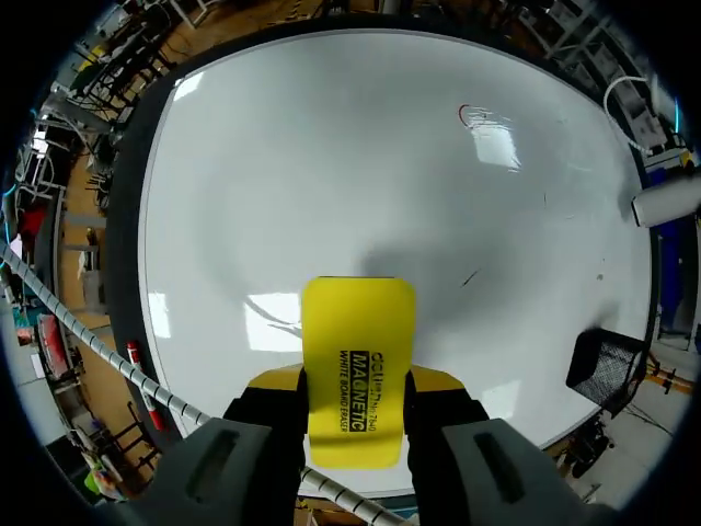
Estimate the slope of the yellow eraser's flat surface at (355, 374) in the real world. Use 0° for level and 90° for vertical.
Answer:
5 degrees
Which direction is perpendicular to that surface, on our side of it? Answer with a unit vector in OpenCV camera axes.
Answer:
(-0.01, -0.08, -1.00)
